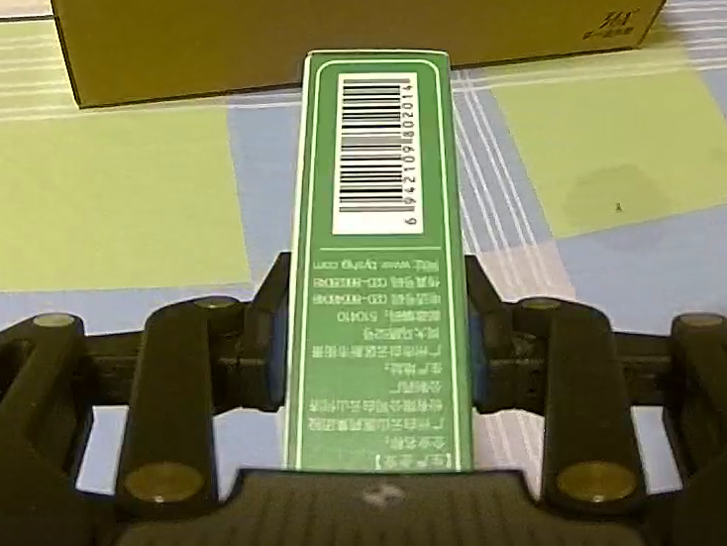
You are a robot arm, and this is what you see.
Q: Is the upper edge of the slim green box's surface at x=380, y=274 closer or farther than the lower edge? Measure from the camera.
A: Farther
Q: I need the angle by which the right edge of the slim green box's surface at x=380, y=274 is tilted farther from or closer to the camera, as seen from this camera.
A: Closer by 2°
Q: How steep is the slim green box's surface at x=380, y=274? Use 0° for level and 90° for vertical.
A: 11°
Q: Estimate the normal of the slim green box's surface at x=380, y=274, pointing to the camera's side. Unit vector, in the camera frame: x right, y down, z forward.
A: [-0.04, -0.44, -0.90]
